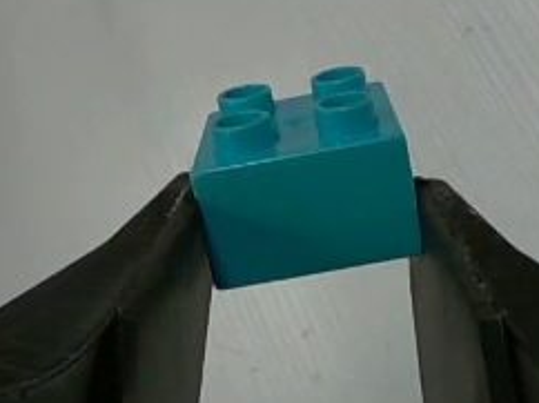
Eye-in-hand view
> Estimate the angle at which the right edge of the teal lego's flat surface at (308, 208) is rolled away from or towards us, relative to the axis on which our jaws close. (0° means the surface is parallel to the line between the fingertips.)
Away by 1 degree
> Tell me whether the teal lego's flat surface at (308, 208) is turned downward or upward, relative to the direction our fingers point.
Up
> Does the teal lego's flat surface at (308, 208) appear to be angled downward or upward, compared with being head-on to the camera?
Down
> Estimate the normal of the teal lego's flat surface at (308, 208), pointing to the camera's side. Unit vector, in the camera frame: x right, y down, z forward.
x=-0.04, y=0.39, z=-0.92
